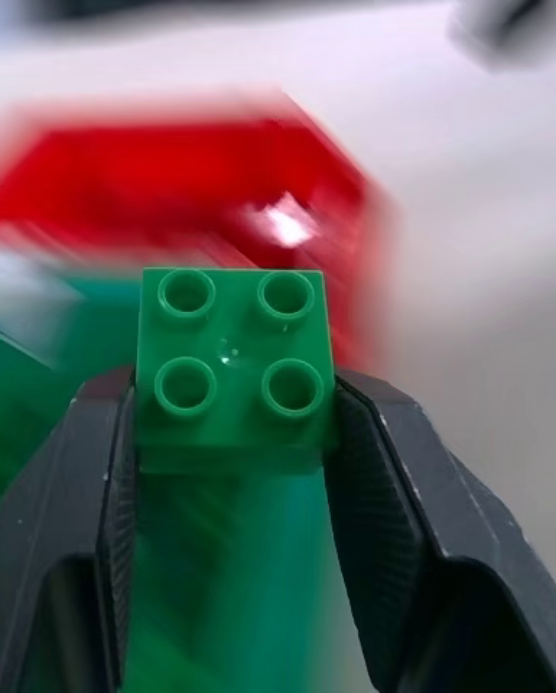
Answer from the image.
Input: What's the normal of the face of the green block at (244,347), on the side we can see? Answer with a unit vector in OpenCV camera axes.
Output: [0.05, -0.37, -0.93]
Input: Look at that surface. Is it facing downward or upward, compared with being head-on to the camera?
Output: up
